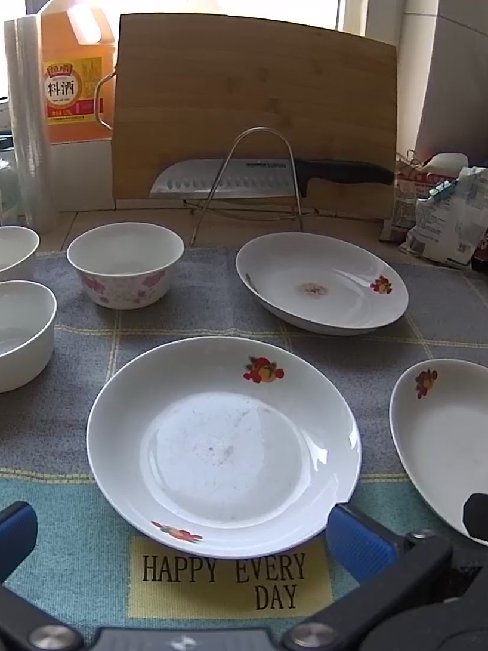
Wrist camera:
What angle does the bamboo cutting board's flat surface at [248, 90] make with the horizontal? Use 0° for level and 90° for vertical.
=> 67°
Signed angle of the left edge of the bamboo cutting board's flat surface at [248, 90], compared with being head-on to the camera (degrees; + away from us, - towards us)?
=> -9
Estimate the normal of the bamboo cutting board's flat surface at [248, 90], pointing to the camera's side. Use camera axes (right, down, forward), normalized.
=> [0.14, 0.26, -0.96]
